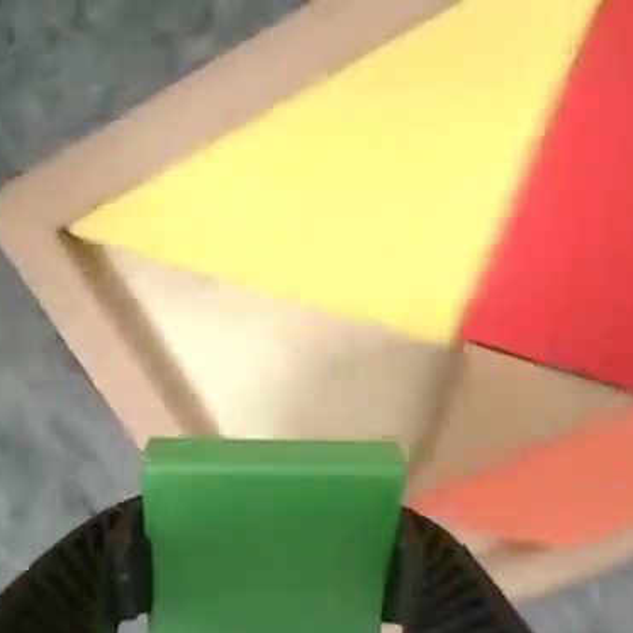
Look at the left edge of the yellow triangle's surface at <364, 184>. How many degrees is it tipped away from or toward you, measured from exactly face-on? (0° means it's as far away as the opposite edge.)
Toward by 4 degrees.

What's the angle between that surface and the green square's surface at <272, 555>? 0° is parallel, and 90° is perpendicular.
3 degrees.

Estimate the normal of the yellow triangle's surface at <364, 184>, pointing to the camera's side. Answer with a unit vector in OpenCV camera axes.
[0.01, 0.27, -0.96]

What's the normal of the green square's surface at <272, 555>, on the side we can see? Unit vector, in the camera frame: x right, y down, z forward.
[0.05, 0.31, -0.95]

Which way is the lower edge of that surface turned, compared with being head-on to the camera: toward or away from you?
Away.

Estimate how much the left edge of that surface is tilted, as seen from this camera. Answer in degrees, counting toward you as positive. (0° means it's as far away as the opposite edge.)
0

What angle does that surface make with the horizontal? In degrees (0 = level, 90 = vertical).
4 degrees.

